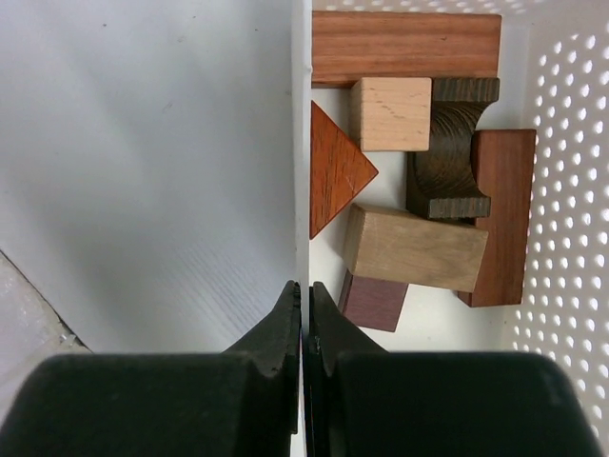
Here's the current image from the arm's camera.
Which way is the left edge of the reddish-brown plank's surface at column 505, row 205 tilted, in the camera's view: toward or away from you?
Toward me.
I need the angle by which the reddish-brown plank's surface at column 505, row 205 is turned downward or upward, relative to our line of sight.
8° downward.
